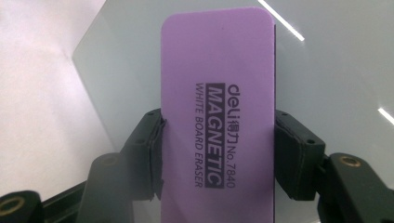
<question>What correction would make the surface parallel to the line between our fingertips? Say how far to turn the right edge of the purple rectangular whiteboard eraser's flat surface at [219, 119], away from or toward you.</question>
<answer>turn it away from me by 12°</answer>
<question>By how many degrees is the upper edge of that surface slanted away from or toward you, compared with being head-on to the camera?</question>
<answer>toward me by 2°</answer>
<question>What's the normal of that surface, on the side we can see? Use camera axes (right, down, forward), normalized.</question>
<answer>[-0.20, 0.00, -0.98]</answer>
